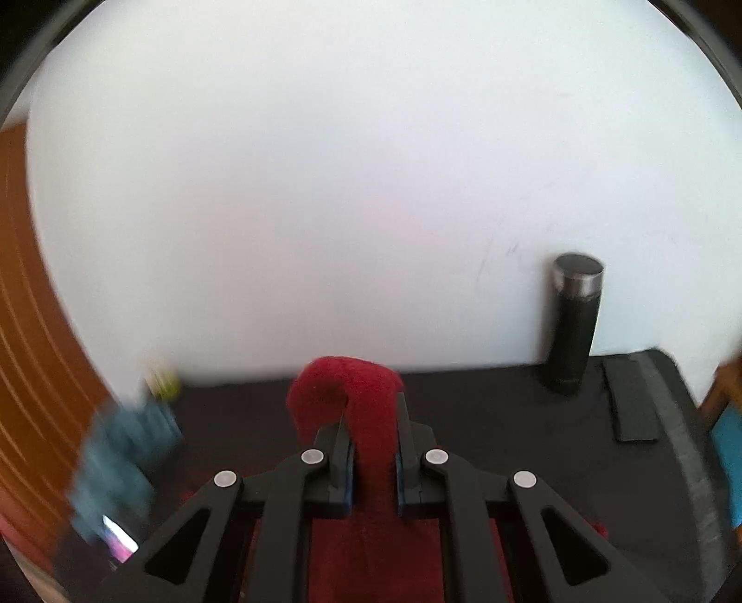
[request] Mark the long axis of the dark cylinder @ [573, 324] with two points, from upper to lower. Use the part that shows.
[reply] [579, 253] and [559, 393]
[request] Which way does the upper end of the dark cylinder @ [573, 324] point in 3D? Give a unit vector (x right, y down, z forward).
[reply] [-0.22, -0.89, -0.39]
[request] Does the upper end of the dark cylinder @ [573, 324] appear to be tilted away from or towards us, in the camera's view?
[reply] towards us
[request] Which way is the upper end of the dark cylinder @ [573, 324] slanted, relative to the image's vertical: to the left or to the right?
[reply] to the right
